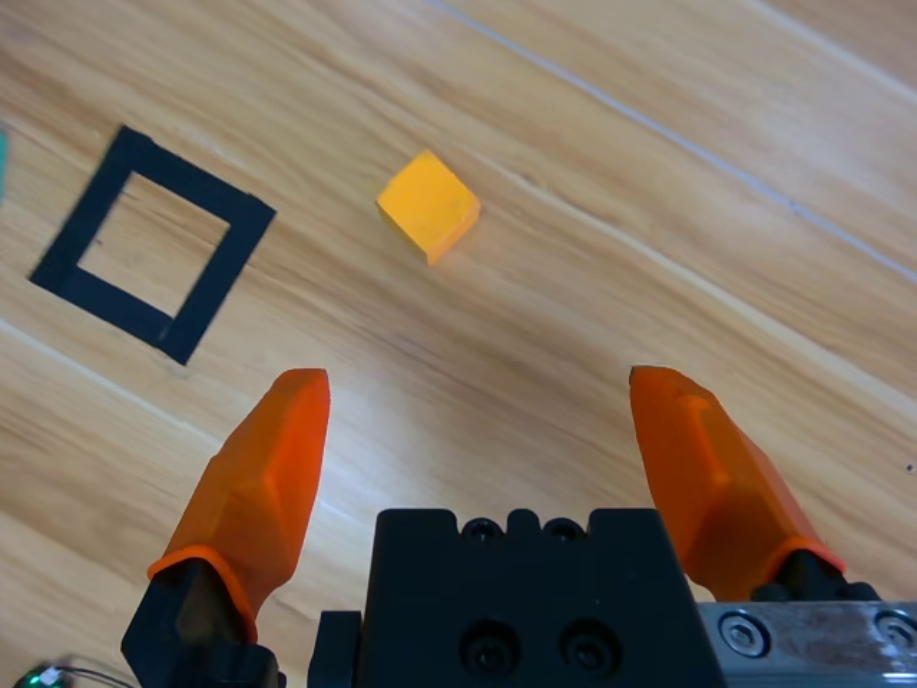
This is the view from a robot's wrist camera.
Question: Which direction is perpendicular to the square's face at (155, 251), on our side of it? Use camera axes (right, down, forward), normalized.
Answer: x=0.04, y=-0.05, z=-1.00

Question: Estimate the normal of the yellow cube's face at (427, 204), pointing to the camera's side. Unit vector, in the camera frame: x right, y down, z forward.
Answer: x=0.04, y=-0.04, z=-1.00

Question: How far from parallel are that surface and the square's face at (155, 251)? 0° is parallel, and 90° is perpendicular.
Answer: 1 deg

